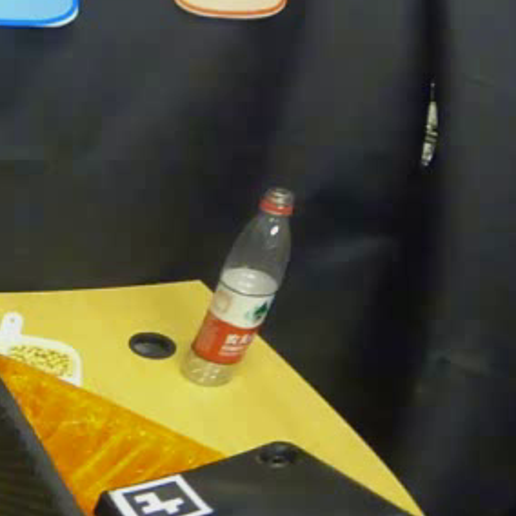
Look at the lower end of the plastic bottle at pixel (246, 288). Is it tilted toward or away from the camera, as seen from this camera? Away.
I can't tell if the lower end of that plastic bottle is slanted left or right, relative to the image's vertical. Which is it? Left.
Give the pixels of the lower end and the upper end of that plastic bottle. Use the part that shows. (199, 384) and (282, 188)
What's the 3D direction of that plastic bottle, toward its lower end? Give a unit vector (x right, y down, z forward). x=-0.31, y=0.93, z=0.21
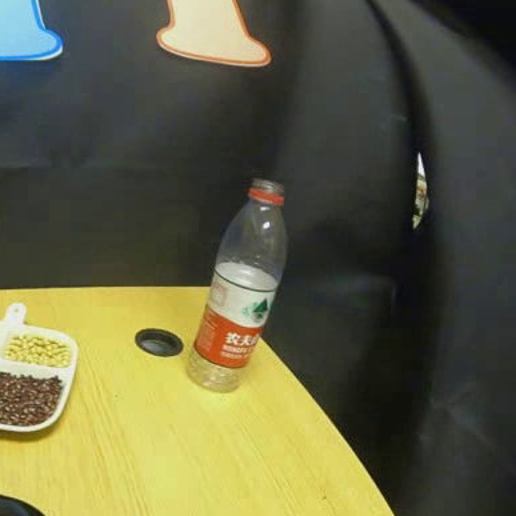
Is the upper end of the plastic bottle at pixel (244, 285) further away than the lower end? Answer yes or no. No.
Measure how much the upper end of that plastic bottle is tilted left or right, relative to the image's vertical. Right by 15°.
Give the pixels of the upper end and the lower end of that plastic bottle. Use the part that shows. (266, 179) and (209, 389)
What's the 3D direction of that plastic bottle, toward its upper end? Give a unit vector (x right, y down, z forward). x=0.26, y=-0.96, z=-0.08
